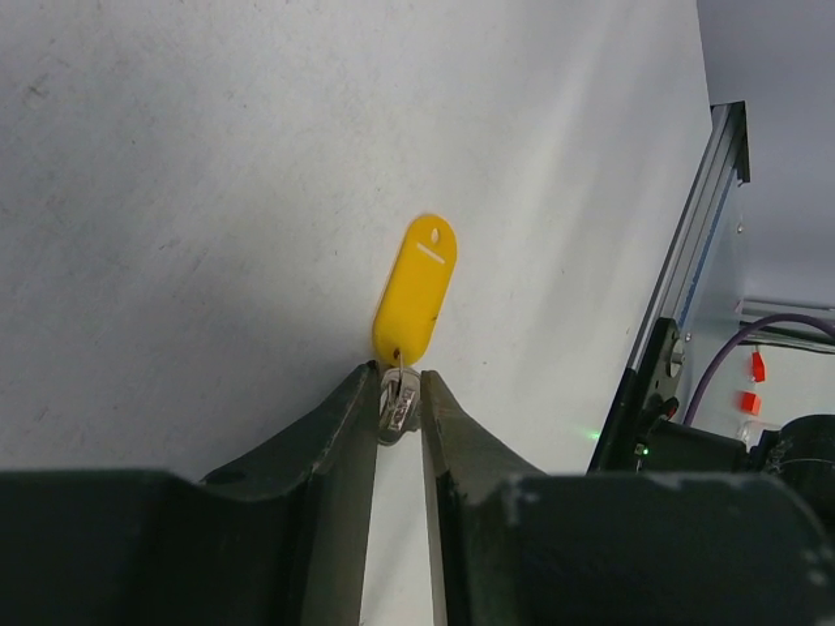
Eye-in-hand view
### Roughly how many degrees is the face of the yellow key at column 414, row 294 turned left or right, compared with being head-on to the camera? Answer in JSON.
{"direction": "right", "degrees": 40}

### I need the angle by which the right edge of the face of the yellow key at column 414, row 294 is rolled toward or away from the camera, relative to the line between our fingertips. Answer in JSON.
{"direction": "away", "degrees": 41}

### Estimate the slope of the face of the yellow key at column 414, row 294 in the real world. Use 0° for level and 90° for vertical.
9 degrees

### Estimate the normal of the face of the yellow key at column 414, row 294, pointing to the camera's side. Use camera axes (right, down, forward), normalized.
x=0.65, y=0.07, z=-0.75

